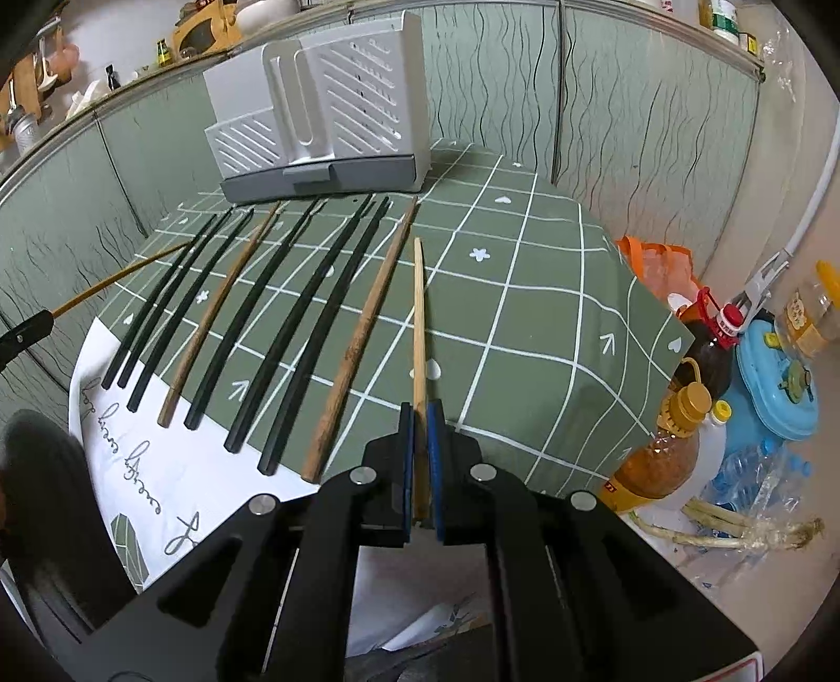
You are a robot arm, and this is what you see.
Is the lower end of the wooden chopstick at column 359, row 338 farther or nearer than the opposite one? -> Nearer
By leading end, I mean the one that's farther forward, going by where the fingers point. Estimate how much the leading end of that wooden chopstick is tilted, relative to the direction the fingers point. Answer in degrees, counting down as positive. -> -37
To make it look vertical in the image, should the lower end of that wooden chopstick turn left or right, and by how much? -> Turn it 21 deg right
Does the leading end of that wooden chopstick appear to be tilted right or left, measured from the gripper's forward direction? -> Right
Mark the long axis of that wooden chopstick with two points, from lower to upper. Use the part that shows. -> column 308, row 481 and column 418, row 197
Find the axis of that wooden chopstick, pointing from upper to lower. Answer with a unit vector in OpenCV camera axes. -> x=-0.19, y=0.78, z=-0.59
